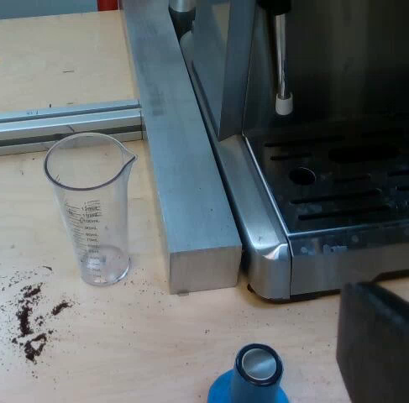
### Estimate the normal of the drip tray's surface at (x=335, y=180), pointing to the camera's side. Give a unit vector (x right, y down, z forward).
(0.06, -0.68, -0.73)

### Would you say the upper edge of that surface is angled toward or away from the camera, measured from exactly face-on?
away from the camera

